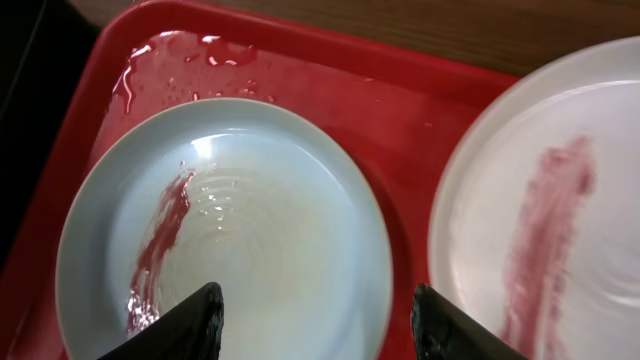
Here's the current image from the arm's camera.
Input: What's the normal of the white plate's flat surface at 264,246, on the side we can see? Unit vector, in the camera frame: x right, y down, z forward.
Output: [-0.12, -0.12, -0.99]
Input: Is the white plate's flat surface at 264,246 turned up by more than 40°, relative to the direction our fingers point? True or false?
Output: false
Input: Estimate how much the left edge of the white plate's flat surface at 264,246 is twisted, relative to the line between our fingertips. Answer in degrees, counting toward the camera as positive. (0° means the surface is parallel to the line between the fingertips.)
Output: -7
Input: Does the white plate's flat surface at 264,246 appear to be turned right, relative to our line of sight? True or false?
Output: false
